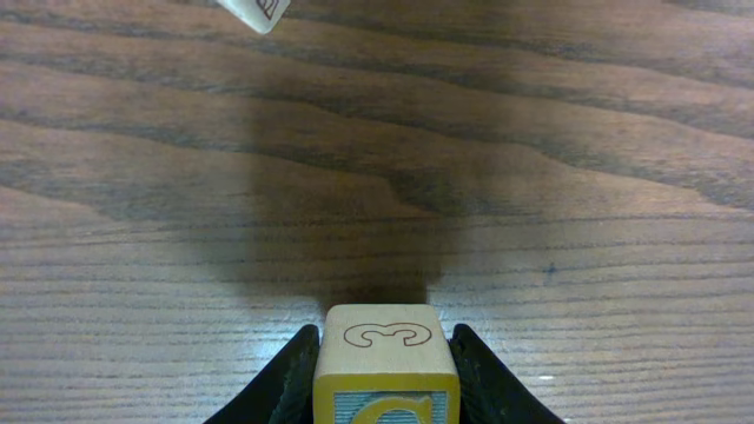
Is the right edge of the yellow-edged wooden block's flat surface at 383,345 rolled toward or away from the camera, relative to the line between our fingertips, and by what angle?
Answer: 0°.
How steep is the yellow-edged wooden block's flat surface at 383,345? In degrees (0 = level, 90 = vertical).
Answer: 87°.
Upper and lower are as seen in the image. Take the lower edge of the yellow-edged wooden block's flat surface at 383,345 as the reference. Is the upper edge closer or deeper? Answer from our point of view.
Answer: Deeper.
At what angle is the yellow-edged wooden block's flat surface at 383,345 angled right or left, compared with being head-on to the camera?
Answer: Right by 1°.
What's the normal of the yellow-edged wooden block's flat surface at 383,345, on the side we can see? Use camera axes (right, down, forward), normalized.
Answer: [0.01, -0.97, -0.23]
